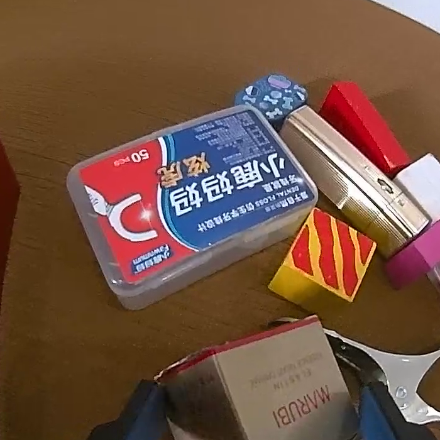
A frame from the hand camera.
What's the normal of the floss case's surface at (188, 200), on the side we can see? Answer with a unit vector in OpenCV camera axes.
(0.12, -0.43, -0.90)
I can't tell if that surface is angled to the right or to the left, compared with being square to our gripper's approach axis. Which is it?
To the right.
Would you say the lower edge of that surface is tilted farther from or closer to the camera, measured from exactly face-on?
Closer to the camera.
